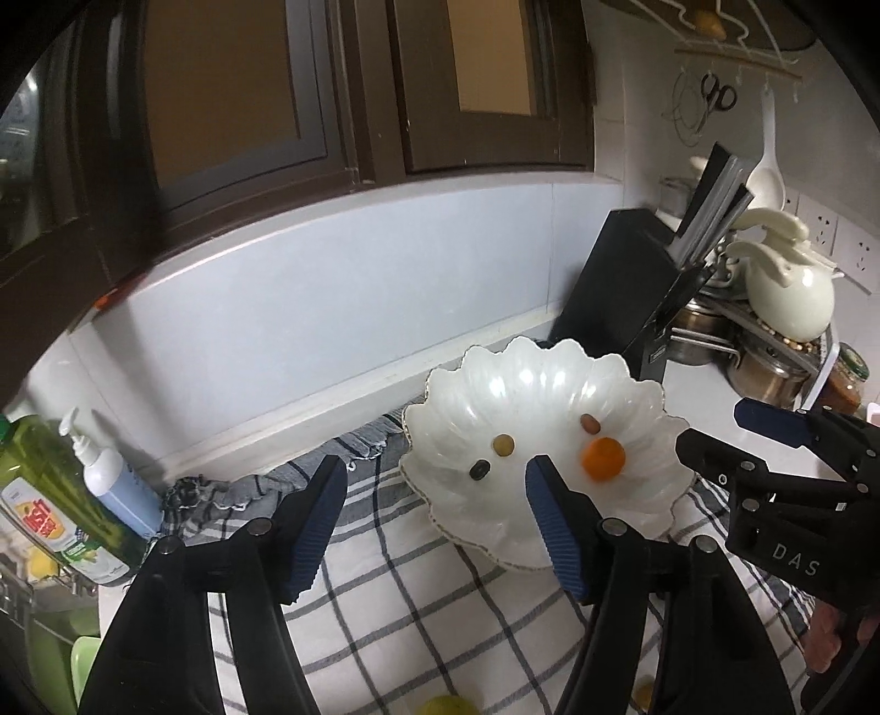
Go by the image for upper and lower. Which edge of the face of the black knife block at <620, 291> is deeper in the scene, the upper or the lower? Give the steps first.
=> Normal (right, down, forward): [-0.88, 0.33, -0.36]
Result: The lower edge.
